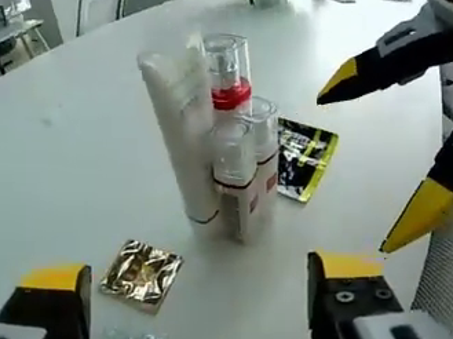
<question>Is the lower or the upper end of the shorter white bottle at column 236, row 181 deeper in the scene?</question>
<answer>The lower end.</answer>
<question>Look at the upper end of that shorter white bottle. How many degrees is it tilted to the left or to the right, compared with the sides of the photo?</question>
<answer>5 degrees to the left.</answer>
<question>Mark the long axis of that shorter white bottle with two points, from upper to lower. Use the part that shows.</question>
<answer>column 229, row 120 and column 241, row 242</answer>
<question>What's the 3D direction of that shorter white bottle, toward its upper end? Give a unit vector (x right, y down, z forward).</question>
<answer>x=-0.10, y=-0.78, z=-0.62</answer>
